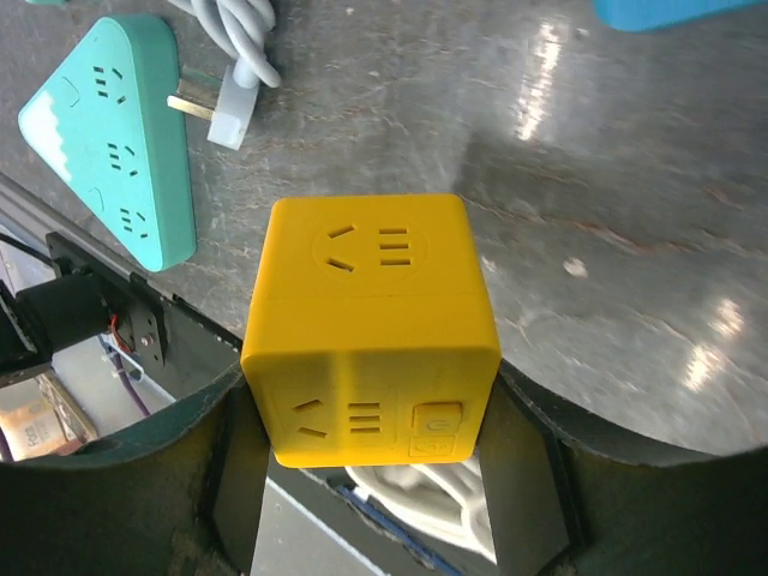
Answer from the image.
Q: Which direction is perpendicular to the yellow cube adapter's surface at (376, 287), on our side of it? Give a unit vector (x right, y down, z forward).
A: x=-0.01, y=-0.67, z=-0.74
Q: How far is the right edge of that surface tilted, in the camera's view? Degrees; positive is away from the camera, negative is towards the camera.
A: -1
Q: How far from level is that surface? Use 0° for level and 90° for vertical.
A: 73 degrees
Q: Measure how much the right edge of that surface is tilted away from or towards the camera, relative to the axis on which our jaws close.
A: 0 degrees
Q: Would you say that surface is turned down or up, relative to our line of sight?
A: Up
